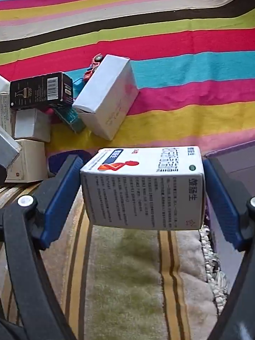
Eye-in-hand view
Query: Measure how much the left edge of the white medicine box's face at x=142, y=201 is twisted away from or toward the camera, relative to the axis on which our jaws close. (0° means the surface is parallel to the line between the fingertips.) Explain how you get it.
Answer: Normal (right, down, forward): x=-0.17, y=0.41, z=-0.90
Line between the fingertips: x=1.00, y=0.01, z=-0.07
Result: 6° away
